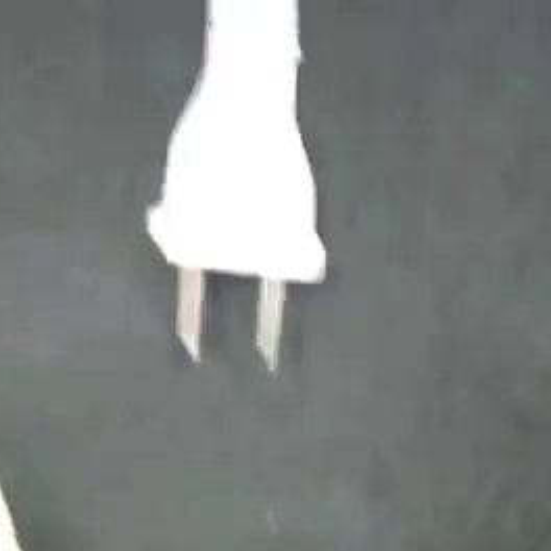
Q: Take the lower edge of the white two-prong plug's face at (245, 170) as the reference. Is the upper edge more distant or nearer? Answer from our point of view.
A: Nearer
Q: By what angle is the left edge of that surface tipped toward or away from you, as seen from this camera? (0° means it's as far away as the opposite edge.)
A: Toward by 2°
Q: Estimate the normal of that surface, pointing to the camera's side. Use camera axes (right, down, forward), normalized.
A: x=0.07, y=0.24, z=-0.97
